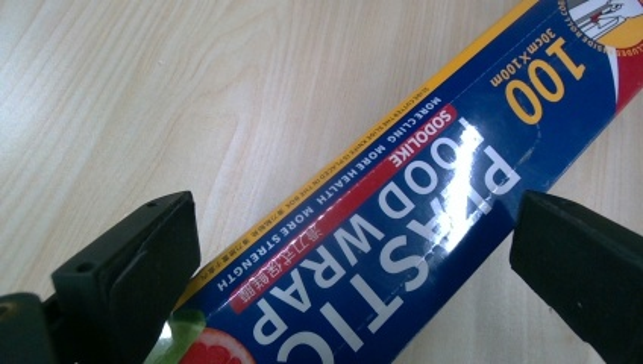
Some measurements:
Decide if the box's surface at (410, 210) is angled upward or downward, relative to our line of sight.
Upward.
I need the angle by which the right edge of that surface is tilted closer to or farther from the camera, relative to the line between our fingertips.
4 degrees farther from the camera.
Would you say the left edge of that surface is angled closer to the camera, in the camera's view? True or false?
True.
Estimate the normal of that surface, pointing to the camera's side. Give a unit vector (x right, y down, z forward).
(0.08, -0.24, -0.97)
